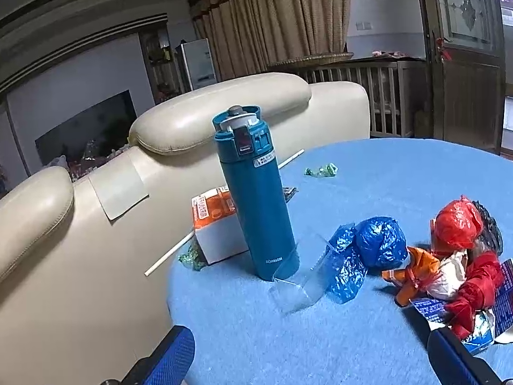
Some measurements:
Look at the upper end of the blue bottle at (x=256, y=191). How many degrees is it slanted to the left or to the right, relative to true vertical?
3 deg to the left
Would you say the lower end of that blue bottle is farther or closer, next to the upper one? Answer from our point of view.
farther
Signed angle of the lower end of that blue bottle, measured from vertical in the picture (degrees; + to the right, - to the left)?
16
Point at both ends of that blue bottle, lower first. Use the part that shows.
(x=282, y=277) and (x=233, y=106)
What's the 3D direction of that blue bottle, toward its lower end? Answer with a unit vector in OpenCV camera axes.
(0.26, 0.89, 0.37)
